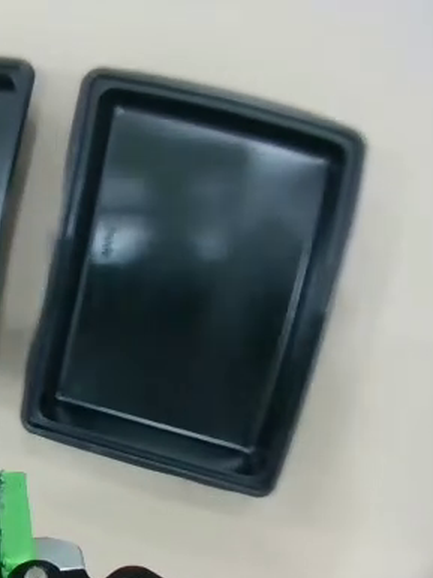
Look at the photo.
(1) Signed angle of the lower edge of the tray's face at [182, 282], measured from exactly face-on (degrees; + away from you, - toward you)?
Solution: 5
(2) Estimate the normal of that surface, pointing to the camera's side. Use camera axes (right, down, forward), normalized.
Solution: (0.05, 0.09, -0.99)
